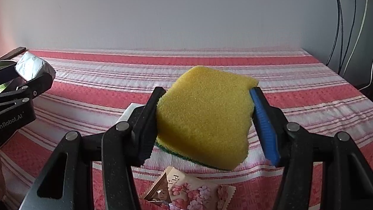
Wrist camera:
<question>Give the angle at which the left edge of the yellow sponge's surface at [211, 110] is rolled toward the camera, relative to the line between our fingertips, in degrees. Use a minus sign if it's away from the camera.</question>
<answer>8</answer>
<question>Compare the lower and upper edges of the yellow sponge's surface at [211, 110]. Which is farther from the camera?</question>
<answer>upper</answer>
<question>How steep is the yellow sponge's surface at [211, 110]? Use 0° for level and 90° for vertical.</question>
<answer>15°</answer>
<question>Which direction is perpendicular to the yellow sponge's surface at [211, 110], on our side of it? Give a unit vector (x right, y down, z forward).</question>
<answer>x=0.07, y=-0.62, z=-0.78</answer>
